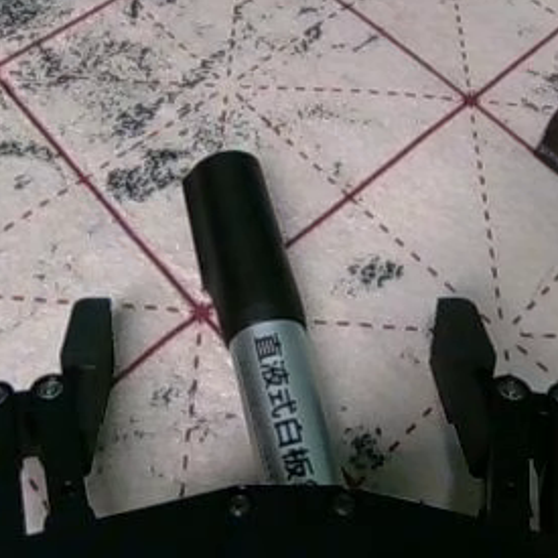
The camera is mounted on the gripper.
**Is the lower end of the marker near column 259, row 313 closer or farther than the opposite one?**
closer

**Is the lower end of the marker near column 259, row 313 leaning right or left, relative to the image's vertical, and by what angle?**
14° right

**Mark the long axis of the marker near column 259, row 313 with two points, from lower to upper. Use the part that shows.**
column 304, row 492 and column 219, row 153

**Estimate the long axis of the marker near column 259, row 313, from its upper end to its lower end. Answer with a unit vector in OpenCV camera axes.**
x=0.24, y=0.87, z=-0.42

